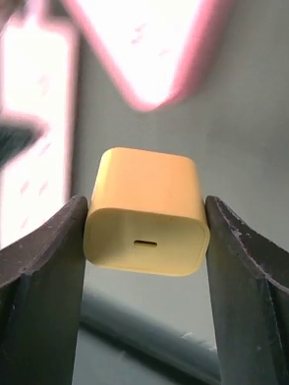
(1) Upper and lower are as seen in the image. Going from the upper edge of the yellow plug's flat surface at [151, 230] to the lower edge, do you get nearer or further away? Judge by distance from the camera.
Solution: Further away.
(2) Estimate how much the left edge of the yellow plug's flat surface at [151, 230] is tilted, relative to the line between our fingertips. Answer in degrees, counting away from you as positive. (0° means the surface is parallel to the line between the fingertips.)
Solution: -1
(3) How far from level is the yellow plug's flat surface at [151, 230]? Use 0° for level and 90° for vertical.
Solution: 38°.
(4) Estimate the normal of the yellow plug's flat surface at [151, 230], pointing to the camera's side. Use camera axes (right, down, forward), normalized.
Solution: [0.00, 0.48, -0.88]
